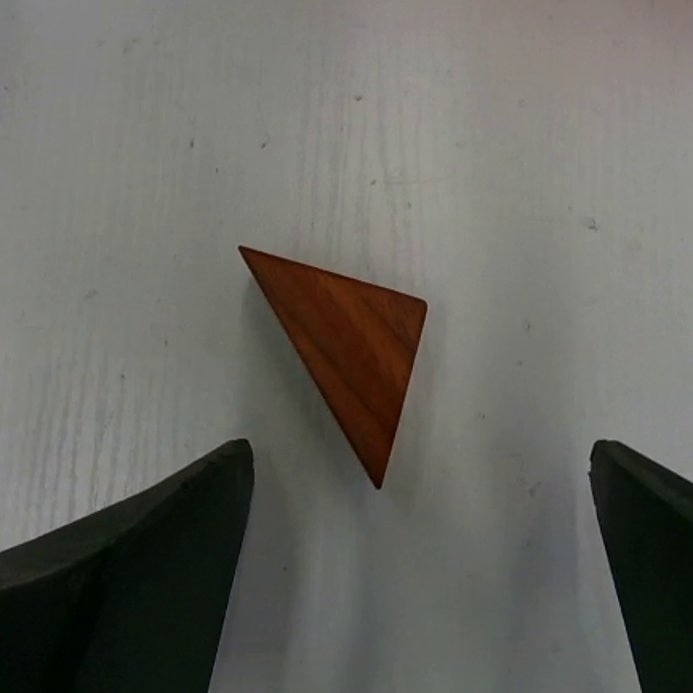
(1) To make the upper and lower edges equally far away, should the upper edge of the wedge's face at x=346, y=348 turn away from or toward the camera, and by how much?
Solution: Turn it toward the camera by 5°.
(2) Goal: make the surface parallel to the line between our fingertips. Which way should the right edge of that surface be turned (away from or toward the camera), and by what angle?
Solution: Turn it toward the camera by 9°.
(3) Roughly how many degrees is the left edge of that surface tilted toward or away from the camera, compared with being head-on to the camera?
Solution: Toward by 1°.
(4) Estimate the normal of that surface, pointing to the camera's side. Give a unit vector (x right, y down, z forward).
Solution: [0.02, -0.10, -1.00]
